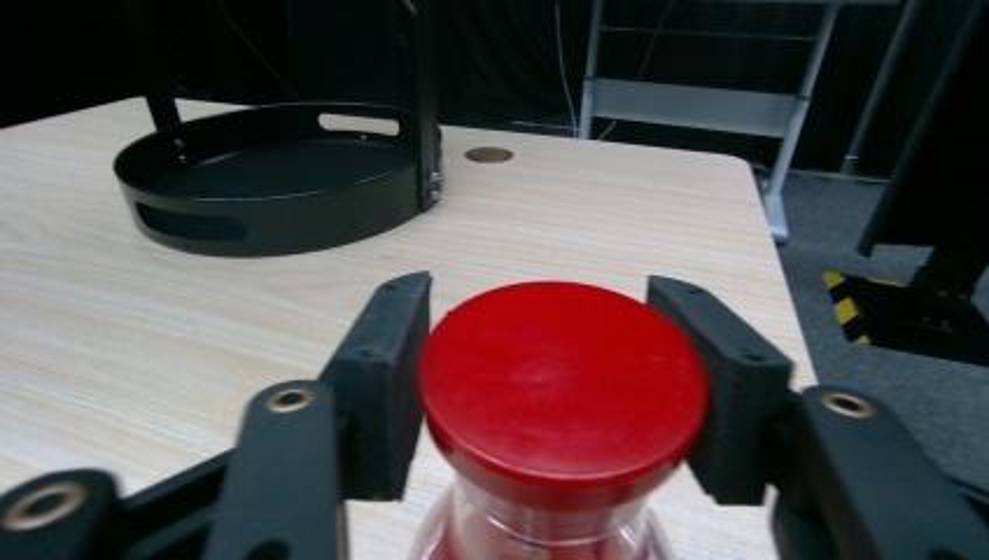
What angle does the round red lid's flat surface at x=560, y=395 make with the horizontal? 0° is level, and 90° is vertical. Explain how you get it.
Normal (right, down, forward): x=0.01, y=-0.85, z=-0.53
Up: x=0.01, y=-0.85, z=-0.53
Result: 0°.
